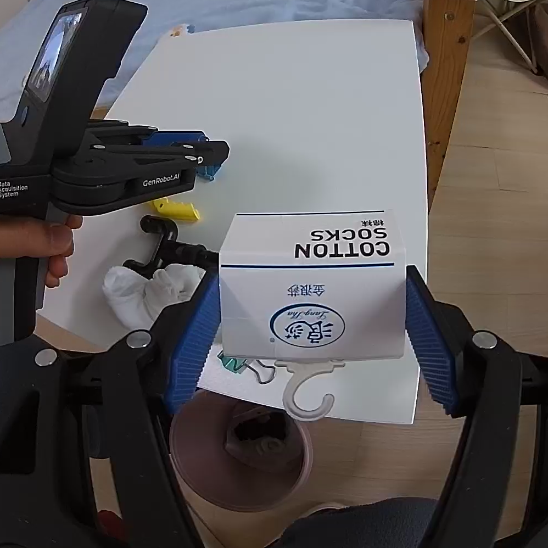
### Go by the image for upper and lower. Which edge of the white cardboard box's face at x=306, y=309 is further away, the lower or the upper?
the lower edge

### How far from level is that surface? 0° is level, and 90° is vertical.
31°

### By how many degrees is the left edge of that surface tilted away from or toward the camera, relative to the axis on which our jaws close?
away from the camera by 4°

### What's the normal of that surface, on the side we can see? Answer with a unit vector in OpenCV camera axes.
[-0.17, 0.21, -0.96]

